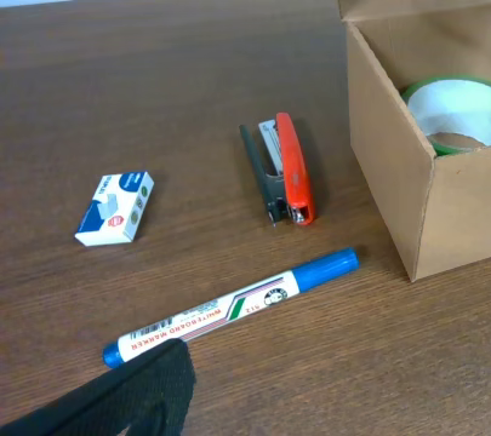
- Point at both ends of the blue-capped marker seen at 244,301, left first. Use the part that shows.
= 102,357 and 357,257
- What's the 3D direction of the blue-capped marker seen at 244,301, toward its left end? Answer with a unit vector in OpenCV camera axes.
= (-0.94, 0.33, 0.00)
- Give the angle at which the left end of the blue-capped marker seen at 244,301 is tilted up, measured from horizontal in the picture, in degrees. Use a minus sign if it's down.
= -21
